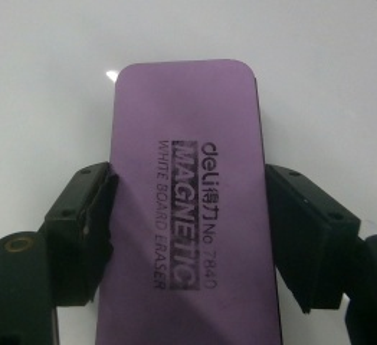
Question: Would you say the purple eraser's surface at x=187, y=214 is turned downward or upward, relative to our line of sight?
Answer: Upward

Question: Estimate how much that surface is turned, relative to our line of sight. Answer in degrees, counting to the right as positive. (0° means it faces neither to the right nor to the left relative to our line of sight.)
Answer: 0

